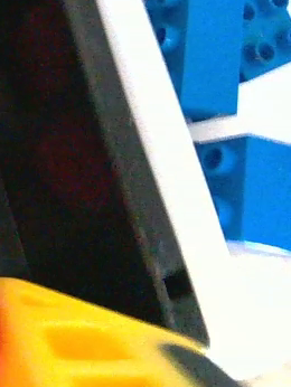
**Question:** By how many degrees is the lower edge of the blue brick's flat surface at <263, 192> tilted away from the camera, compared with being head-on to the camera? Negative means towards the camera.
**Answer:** -7

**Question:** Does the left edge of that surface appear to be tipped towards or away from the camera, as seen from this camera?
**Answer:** towards the camera

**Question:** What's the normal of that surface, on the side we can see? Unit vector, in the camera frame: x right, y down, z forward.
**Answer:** [0.57, -0.07, -0.82]

